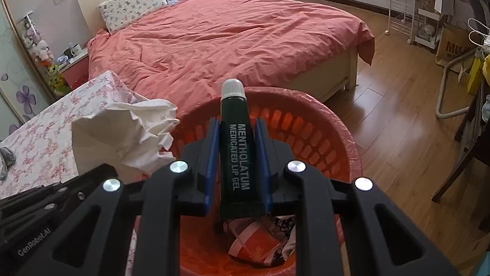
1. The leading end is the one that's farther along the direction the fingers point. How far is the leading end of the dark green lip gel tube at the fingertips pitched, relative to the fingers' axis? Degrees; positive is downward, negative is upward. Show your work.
Ends: upper (234, 78); lower (241, 220)
Axis, lower to upper (right, down, forward): [-0.06, -0.86, 0.50]
Fingers: [-0.03, -0.53, 0.85]
Result: -28
